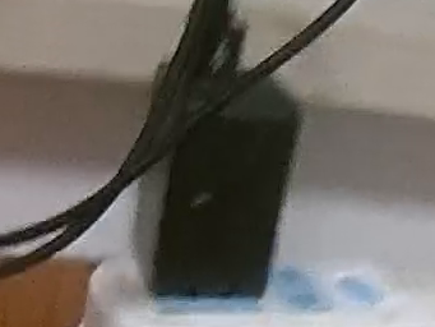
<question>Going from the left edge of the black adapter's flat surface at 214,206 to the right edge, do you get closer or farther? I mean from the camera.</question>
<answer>Farther</answer>
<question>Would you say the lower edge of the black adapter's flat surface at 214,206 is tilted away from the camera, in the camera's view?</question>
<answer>Yes</answer>
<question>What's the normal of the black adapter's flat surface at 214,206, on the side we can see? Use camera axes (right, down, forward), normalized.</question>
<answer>x=0.19, y=0.39, z=-0.90</answer>
